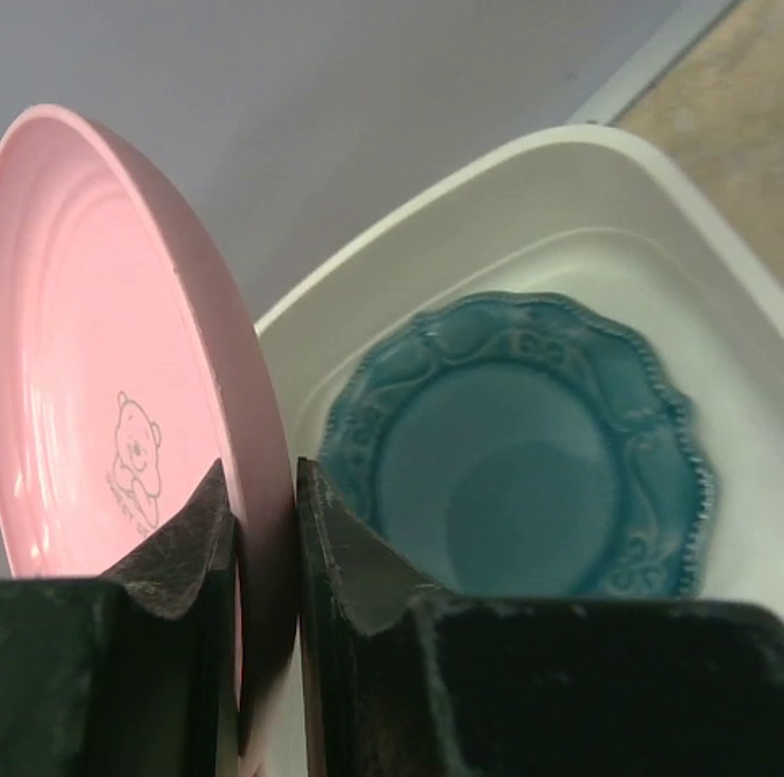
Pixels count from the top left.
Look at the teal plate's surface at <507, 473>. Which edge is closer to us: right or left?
Right.
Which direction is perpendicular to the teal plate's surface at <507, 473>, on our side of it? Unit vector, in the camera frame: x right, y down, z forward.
[-0.49, -0.21, -0.84]
